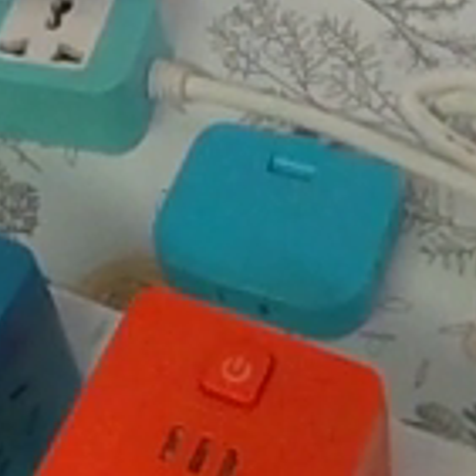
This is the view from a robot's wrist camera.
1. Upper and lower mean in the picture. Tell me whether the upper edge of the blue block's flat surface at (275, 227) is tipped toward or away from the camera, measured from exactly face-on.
Away
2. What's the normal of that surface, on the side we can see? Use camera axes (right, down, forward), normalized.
x=-0.11, y=-0.56, z=-0.82
